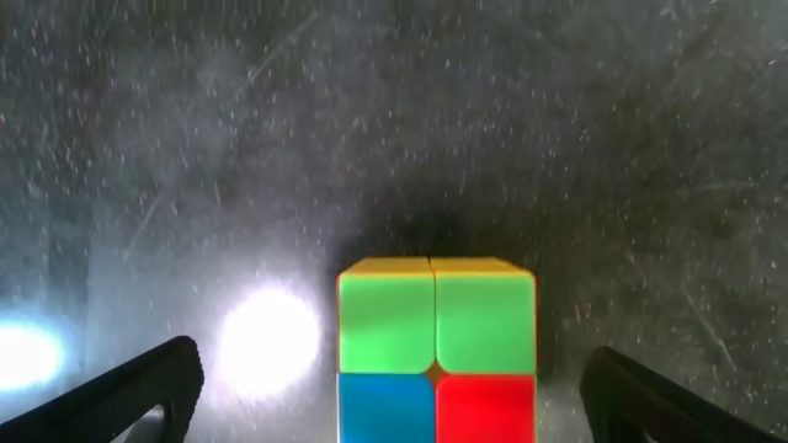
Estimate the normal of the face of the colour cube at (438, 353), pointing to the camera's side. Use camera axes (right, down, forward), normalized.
[-0.06, -0.05, -1.00]

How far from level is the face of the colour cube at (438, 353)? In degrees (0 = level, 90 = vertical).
1°

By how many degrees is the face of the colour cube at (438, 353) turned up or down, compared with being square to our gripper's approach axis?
31° up

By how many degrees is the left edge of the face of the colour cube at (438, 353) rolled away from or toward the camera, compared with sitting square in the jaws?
3° away

